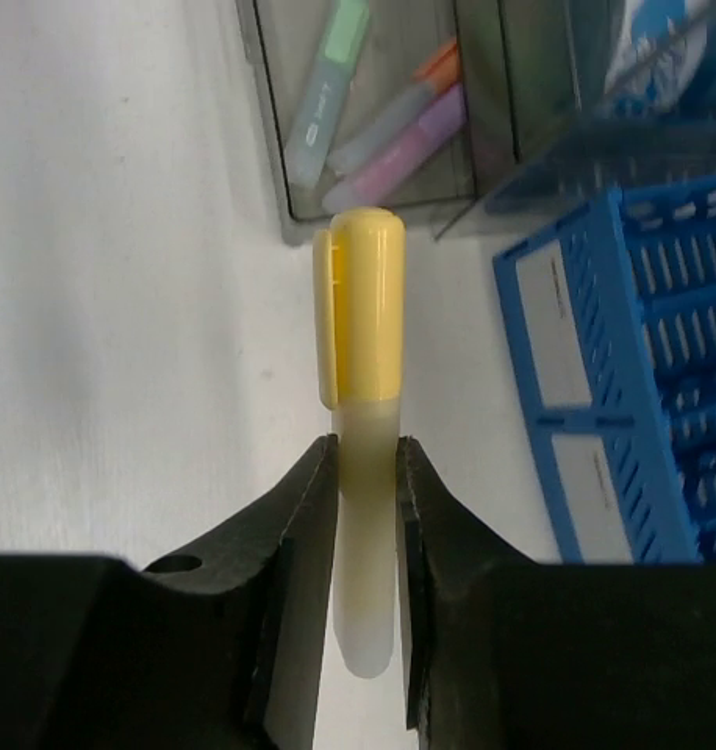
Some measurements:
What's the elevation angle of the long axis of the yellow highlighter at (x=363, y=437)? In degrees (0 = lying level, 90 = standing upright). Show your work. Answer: Ends: upper (x=355, y=210); lower (x=371, y=677)
Axis, lower to upper (right, down, forward): (-0.03, -0.97, -0.26)
Up: (0.20, -0.07, -0.98)
Result: 18°
